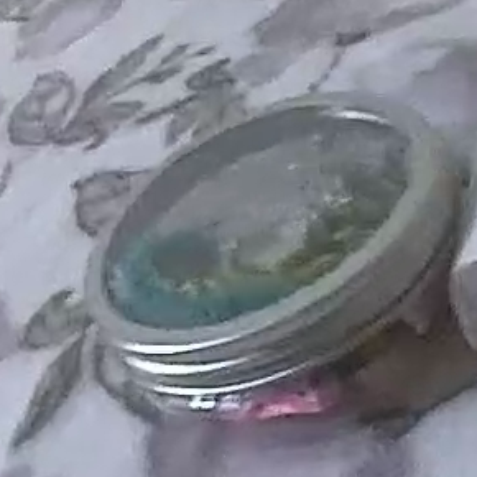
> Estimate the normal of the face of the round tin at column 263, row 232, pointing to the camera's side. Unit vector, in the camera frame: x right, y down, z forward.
[-0.40, -0.71, -0.58]
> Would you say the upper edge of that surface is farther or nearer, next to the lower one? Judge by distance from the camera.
farther
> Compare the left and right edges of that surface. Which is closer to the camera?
the right edge
